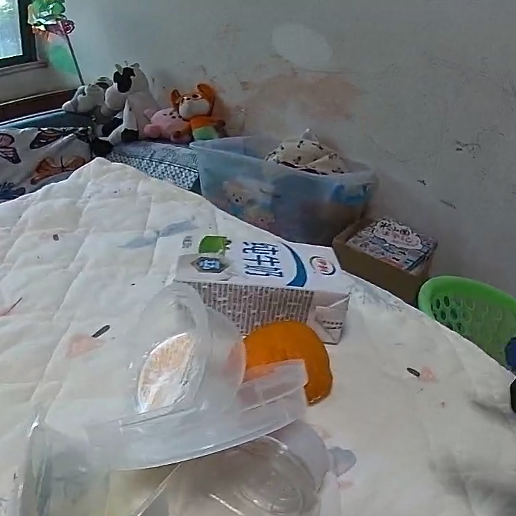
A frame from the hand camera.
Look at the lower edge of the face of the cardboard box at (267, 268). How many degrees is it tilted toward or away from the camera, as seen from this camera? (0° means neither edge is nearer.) toward by 60°
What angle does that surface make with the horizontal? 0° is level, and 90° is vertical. 3°
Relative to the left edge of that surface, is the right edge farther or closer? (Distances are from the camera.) farther
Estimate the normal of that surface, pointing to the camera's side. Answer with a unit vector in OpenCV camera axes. x=0.11, y=-0.87, z=-0.47
